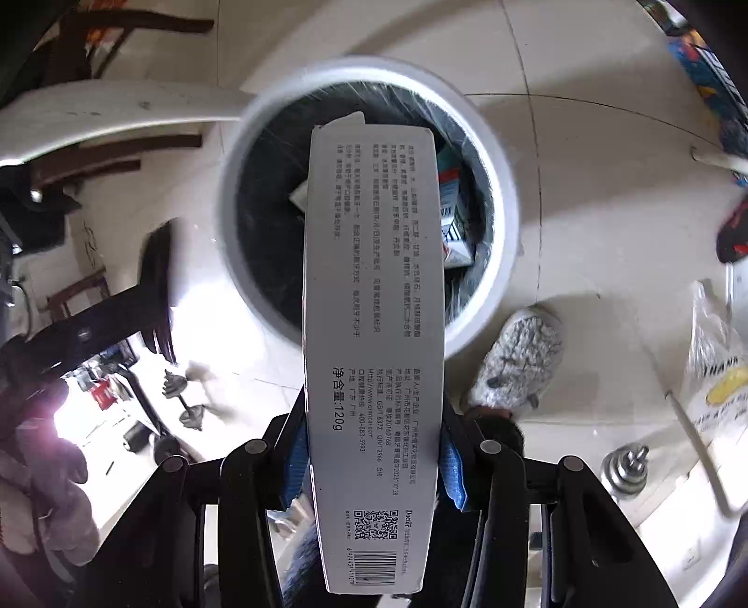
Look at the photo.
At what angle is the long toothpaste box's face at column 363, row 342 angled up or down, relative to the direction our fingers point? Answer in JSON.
{"direction": "up", "degrees": 15}
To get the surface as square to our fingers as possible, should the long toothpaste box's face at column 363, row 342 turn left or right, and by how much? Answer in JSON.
{"turn": "left", "degrees": 4}
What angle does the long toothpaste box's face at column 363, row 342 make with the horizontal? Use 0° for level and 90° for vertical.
37°.
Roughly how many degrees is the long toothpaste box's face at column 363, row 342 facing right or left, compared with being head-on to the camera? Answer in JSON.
{"direction": "right", "degrees": 2}
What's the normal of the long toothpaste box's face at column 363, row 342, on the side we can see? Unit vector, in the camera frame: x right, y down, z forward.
(0.07, -0.05, -1.00)
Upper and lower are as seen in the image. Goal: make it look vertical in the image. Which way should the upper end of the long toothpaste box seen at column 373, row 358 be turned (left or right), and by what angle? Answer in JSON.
{"turn": "right", "degrees": 1}
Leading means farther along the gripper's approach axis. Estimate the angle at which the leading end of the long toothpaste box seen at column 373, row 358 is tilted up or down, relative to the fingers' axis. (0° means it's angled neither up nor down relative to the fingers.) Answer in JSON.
{"direction": "up", "degrees": 75}
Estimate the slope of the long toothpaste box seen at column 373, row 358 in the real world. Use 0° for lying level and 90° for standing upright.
25°.
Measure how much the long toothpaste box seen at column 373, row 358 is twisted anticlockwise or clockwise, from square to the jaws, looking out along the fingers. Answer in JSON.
{"direction": "anticlockwise", "degrees": 1}
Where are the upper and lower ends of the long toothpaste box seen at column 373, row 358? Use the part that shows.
column 368, row 118 and column 377, row 594
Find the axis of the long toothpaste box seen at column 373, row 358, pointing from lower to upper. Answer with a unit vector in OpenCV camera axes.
(-0.02, -1.00, 0.04)
